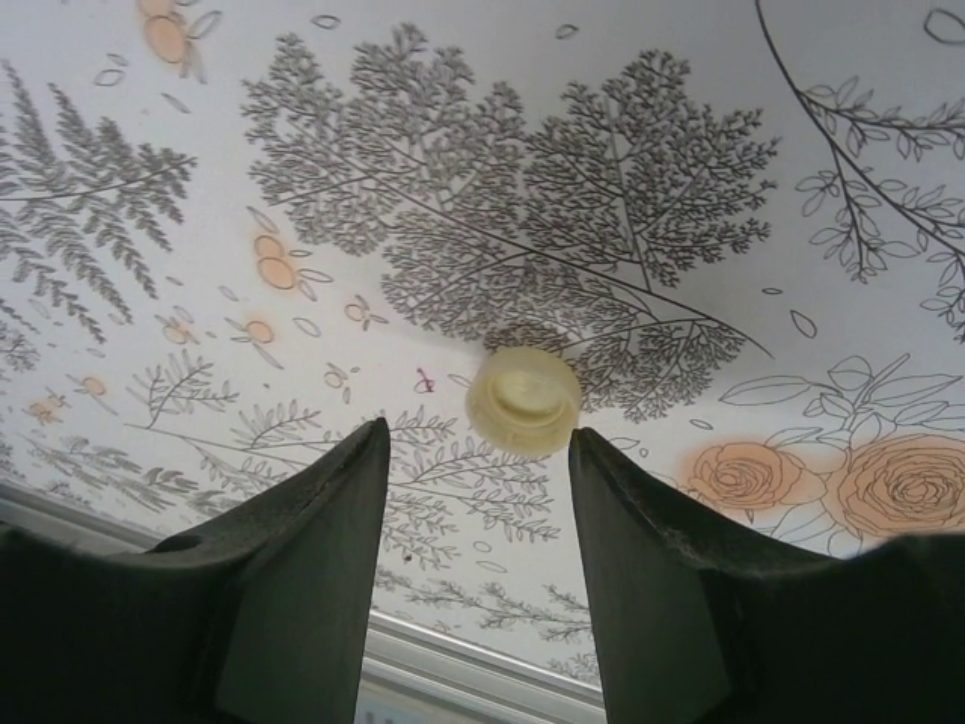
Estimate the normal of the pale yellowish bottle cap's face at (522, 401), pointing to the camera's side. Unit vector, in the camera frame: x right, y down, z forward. x=-0.16, y=0.17, z=-0.97
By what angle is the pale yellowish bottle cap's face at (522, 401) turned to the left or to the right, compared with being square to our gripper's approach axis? 12 degrees to the left.
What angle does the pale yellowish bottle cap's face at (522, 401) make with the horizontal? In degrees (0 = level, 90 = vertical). 27 degrees.
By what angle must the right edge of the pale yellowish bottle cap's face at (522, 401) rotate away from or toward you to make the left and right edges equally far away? Turn it 6 degrees away from me.
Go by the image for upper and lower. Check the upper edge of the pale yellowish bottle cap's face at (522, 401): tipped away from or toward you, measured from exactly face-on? Toward me.
